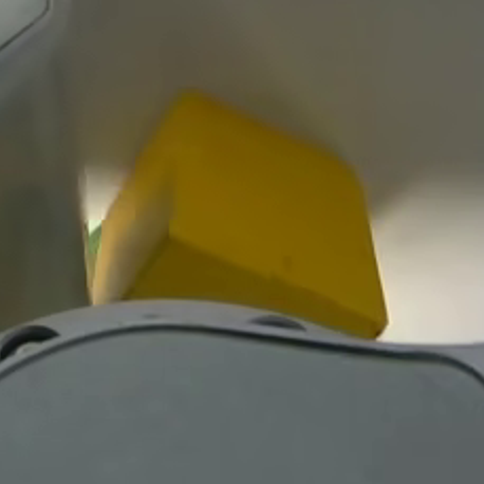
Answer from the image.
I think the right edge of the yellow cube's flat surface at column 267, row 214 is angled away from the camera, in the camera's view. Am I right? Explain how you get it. Normal (right, down, forward): (0.53, -0.59, -0.61)
Result: Yes
